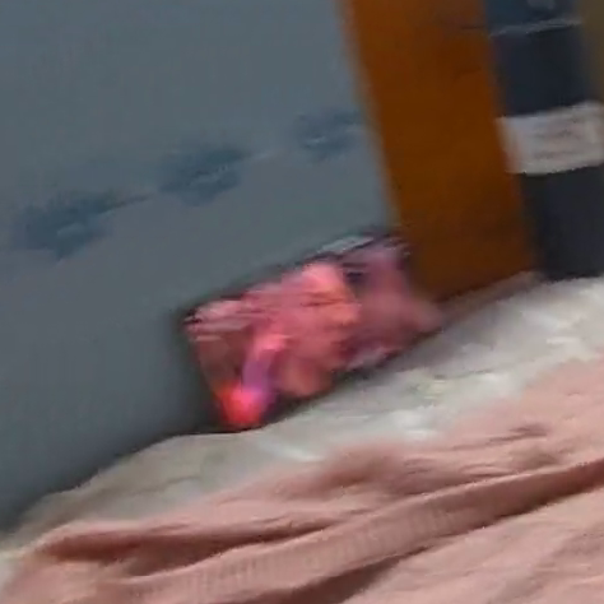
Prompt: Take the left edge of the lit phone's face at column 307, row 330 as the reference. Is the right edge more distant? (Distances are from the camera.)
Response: Yes

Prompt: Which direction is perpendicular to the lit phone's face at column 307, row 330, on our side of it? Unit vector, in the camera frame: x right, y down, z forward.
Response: [0.46, -0.32, -0.83]

